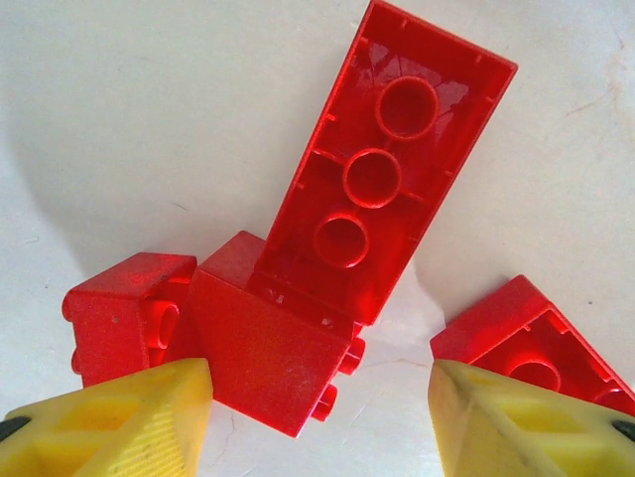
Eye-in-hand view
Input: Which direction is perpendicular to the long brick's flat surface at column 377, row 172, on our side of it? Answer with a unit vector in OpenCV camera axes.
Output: [-0.12, 0.25, -0.96]
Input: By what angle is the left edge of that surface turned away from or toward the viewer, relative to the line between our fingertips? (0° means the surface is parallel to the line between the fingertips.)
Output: 6° away
